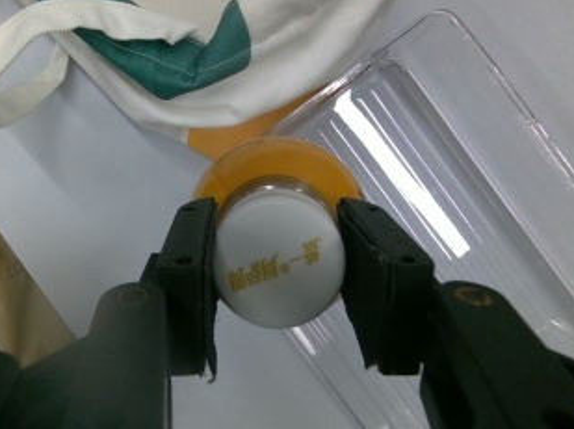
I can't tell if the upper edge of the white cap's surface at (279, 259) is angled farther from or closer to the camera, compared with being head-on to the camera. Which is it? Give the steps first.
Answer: Normal (right, down, forward): x=0.10, y=0.14, z=-0.98
Result: closer
